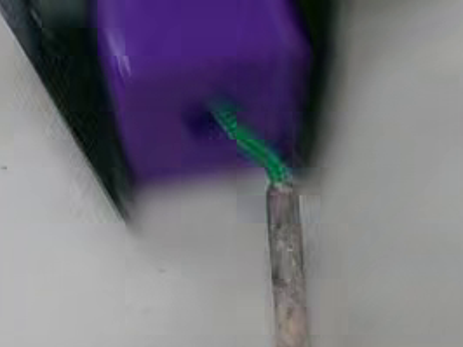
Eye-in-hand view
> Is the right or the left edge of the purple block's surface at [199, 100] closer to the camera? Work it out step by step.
Normal (right, down, forward): (0.20, 0.72, -0.66)
Result: Left.
